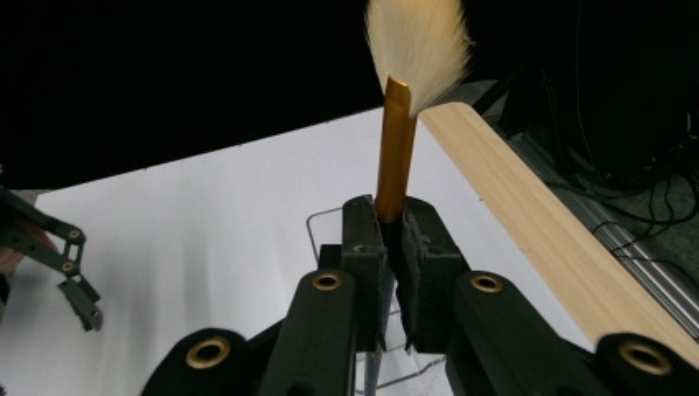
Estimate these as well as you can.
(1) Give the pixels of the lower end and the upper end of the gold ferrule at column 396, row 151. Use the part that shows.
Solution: column 389, row 222 and column 403, row 77
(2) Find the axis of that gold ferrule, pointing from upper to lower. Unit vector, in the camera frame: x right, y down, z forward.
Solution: (-0.03, 0.89, 0.45)
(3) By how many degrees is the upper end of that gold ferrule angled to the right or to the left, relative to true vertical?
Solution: to the right by 1 degree
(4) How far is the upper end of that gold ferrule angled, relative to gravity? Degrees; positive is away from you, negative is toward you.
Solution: 24
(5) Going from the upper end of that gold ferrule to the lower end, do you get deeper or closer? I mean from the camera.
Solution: deeper
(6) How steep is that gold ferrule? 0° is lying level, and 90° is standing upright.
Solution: 66 degrees
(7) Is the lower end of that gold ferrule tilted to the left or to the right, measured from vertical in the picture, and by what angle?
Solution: to the left by 5 degrees
